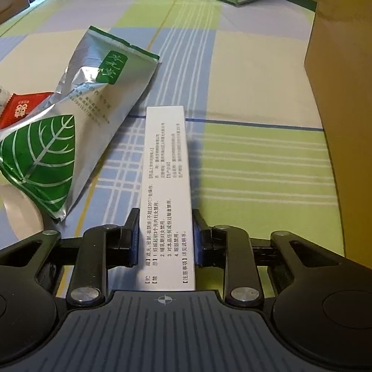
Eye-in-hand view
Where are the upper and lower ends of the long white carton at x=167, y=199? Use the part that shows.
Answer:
x=167, y=106 and x=166, y=290
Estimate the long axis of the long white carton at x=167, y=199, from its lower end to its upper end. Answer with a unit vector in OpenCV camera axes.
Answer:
[-0.04, -0.82, 0.57]
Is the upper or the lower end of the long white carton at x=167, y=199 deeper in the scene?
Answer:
upper
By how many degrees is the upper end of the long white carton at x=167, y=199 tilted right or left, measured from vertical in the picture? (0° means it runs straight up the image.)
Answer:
0°
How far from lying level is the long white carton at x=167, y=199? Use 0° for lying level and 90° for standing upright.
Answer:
3°
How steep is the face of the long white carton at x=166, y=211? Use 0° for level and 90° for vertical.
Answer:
3°
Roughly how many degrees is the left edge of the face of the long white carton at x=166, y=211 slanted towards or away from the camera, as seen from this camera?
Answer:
away by 4°
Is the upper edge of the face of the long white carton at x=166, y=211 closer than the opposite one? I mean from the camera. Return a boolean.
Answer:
false
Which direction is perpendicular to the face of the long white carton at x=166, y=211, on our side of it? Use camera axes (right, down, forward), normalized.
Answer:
[-0.01, -0.57, -0.82]
